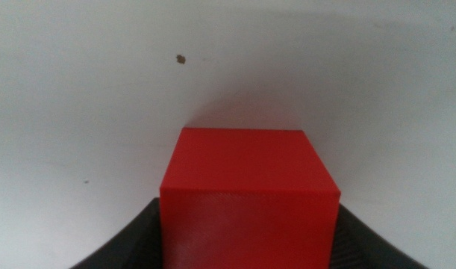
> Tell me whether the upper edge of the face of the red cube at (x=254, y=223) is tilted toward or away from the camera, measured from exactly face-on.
toward
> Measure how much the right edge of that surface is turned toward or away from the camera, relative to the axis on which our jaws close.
2 deg away
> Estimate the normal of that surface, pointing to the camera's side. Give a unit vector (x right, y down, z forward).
x=0.05, y=0.30, z=-0.95
